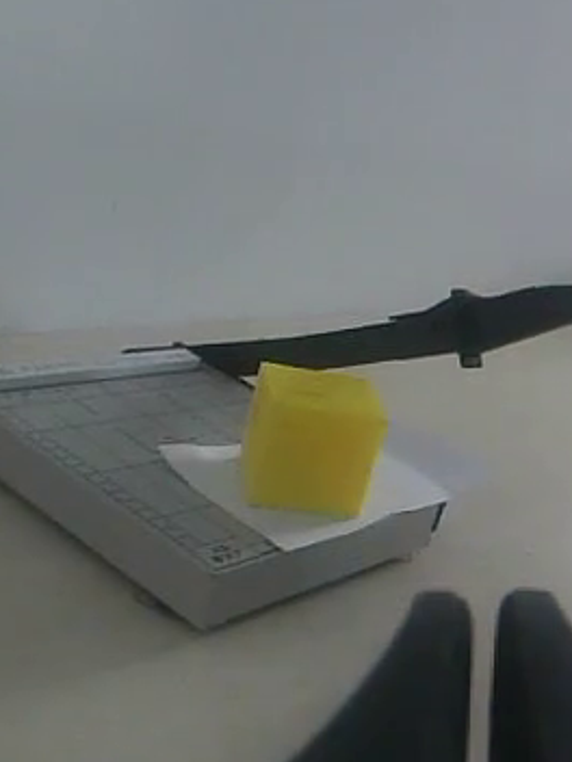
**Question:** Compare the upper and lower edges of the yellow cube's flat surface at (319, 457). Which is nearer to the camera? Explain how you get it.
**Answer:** Normal (right, down, forward): x=0.12, y=0.38, z=-0.92
Result: upper

